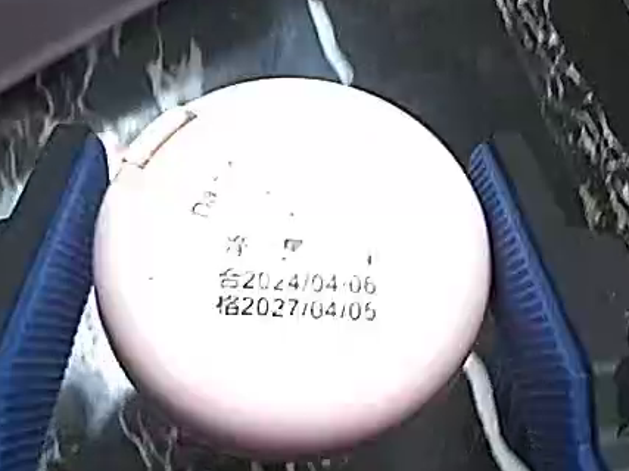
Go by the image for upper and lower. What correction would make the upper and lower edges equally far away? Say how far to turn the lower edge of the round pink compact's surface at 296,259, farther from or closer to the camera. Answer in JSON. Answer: {"turn": "farther", "degrees": 18}
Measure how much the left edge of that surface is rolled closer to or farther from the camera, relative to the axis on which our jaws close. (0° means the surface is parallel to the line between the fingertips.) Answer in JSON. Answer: {"direction": "closer", "degrees": 3}
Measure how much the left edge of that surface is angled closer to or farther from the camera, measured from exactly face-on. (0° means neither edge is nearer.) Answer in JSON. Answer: {"direction": "closer", "degrees": 6}
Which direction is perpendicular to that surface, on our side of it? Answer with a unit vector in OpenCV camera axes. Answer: x=0.11, y=-0.33, z=-0.94
